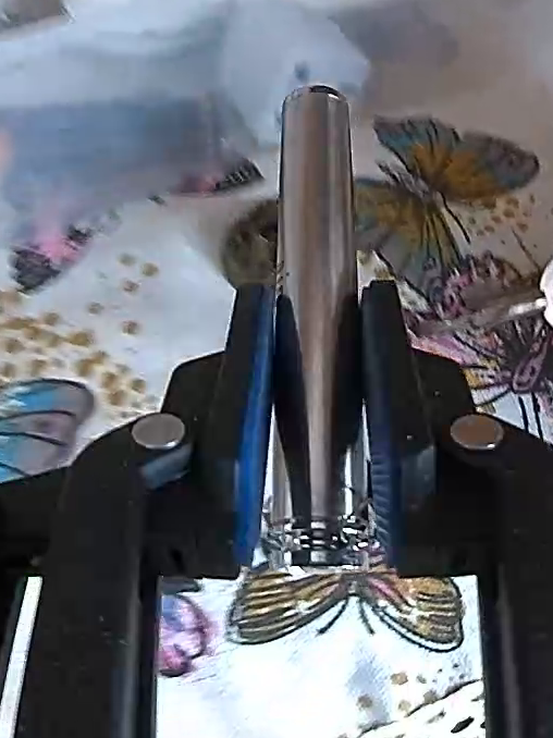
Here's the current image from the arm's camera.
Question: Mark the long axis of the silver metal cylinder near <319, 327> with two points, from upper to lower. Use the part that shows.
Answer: <316, 87> and <322, 565>

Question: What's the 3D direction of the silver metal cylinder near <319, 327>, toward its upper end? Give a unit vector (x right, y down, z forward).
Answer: (0.02, -0.93, 0.38)

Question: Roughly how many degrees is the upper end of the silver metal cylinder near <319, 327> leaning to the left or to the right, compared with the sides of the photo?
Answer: Left by 1°

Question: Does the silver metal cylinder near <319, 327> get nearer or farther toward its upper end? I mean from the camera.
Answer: Farther

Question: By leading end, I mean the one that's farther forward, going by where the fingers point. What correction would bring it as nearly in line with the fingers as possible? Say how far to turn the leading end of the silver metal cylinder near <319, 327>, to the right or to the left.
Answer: 0°

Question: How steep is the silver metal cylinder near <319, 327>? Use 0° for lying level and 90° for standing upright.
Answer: 0°

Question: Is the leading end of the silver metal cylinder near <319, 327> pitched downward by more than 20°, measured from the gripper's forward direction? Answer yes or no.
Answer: No

